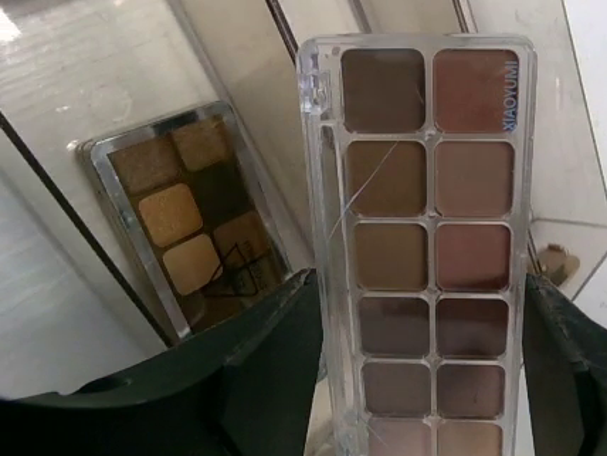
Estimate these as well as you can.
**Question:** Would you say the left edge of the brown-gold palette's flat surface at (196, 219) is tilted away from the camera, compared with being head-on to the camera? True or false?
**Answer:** False.

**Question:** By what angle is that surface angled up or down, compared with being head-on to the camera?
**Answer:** 6 degrees down.

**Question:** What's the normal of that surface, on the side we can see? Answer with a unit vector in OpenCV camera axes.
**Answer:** x=0.52, y=0.11, z=-0.84

